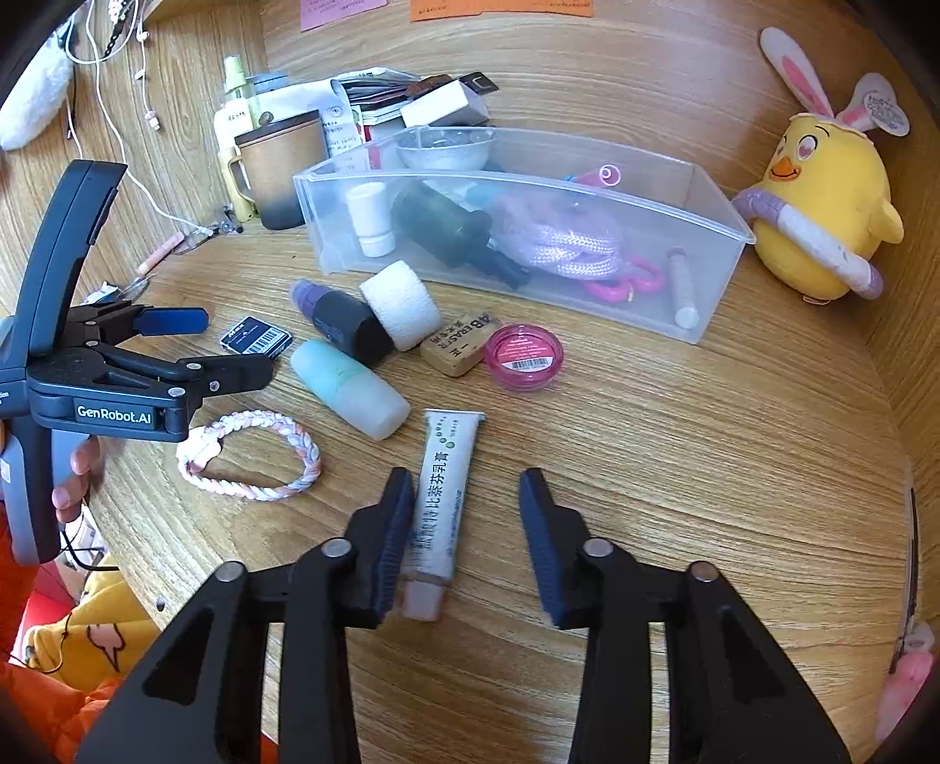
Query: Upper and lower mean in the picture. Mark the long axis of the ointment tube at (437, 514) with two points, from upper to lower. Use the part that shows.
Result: (458, 407) and (417, 620)
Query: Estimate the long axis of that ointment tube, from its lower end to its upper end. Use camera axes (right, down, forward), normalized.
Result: x=0.14, y=-0.79, z=0.60
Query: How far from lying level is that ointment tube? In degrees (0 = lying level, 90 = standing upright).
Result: 4°.
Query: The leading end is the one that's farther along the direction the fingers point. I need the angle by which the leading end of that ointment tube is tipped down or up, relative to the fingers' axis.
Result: 39° up.
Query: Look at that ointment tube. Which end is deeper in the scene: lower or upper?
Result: Upper.
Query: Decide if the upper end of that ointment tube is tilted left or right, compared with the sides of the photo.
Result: Right.
